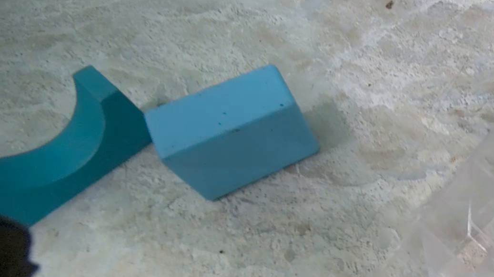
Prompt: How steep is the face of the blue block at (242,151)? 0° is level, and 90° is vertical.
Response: 70°

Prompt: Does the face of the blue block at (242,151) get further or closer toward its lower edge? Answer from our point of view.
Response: Further

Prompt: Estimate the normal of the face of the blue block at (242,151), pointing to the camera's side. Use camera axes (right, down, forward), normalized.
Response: [0.05, 0.45, -0.89]

